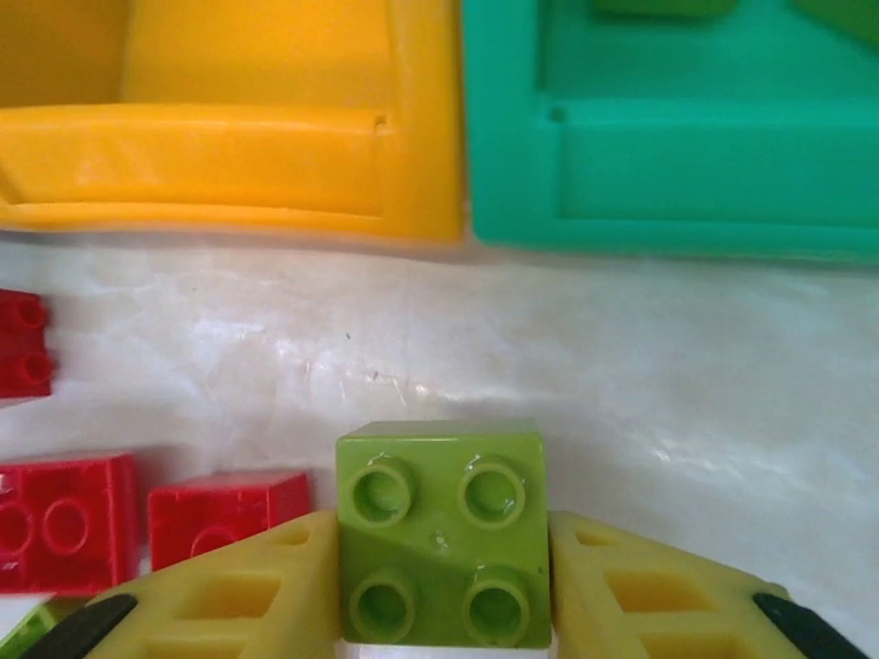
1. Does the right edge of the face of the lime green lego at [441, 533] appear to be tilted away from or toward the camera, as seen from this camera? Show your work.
Normal (right, down, forward): (-0.15, -0.08, -0.99)
Result: toward the camera
